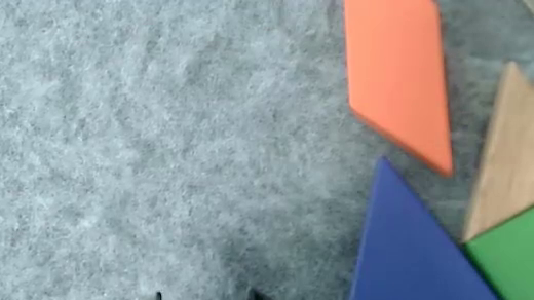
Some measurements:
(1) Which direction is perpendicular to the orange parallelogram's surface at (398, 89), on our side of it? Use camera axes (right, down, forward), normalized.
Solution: [-0.20, -0.30, -0.93]
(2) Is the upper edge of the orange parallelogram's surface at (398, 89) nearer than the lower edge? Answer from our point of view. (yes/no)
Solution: no
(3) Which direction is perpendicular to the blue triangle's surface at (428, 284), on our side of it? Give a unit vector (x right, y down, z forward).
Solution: [-0.24, -0.32, -0.92]
